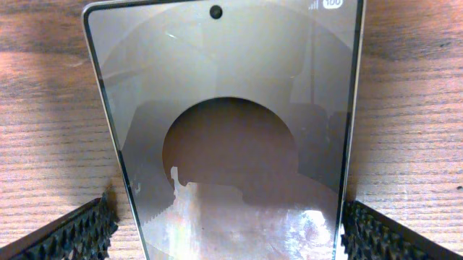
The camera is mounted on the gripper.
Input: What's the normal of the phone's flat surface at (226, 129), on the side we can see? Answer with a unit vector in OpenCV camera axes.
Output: x=-0.06, y=0.37, z=-0.93
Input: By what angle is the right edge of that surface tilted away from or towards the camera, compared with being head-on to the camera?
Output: 5 deg towards
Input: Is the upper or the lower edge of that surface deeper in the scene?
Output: lower
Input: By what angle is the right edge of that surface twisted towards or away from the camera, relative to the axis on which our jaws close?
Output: 3 deg towards
